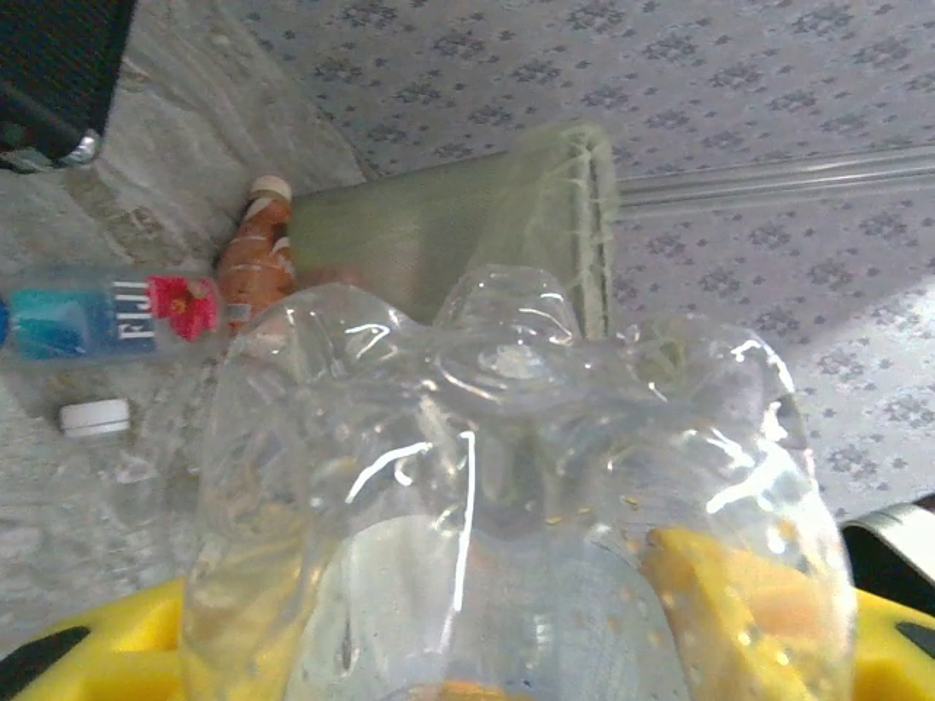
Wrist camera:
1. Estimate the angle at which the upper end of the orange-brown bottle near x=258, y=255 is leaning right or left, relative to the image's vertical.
11 degrees right.
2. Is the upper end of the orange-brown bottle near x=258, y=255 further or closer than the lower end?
Further.
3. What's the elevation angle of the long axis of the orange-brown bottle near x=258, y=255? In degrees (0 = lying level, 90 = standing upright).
12 degrees.
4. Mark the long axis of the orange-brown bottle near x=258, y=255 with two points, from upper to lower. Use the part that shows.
x=274, y=176 and x=243, y=332
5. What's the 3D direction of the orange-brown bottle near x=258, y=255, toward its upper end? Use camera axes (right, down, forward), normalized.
x=-0.07, y=-0.81, z=0.58
